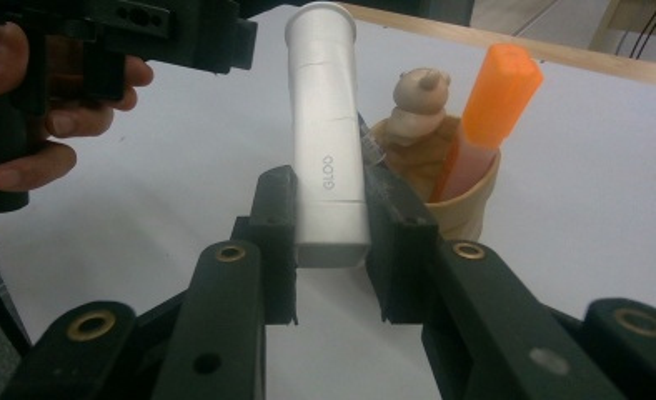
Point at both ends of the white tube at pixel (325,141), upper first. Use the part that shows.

(318,2) and (331,266)

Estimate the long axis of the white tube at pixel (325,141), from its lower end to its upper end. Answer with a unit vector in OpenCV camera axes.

[-0.04, -0.87, 0.49]

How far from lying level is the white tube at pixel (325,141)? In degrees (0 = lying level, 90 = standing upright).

16 deg.

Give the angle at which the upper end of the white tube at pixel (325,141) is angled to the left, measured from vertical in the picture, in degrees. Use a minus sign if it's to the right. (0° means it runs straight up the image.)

3

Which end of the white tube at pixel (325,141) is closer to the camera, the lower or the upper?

Lower.

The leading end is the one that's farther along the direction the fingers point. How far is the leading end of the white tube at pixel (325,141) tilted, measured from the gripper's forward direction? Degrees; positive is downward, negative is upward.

-43

